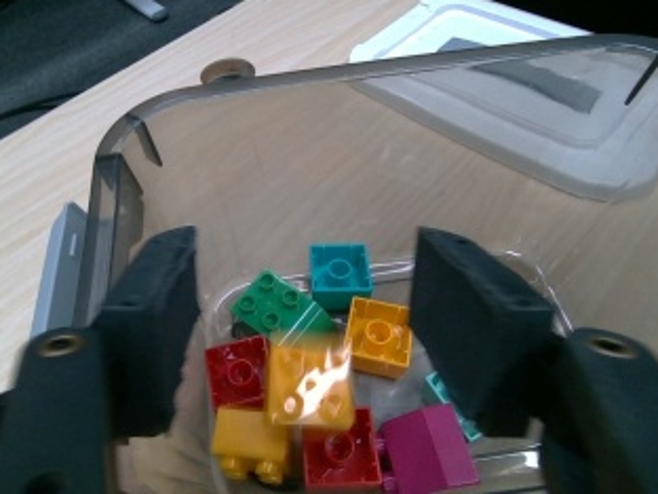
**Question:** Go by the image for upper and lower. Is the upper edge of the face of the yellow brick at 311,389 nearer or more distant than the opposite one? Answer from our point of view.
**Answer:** more distant

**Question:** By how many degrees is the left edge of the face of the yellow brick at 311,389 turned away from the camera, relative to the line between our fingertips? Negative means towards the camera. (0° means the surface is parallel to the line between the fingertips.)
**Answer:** 4

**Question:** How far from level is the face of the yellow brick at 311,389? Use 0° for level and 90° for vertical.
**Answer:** 7 degrees

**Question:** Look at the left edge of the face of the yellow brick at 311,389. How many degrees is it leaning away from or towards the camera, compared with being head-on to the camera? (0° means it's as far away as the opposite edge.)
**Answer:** towards by 1 degree

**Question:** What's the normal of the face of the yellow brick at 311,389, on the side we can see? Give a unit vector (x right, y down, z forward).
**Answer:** [0.04, -0.47, -0.88]

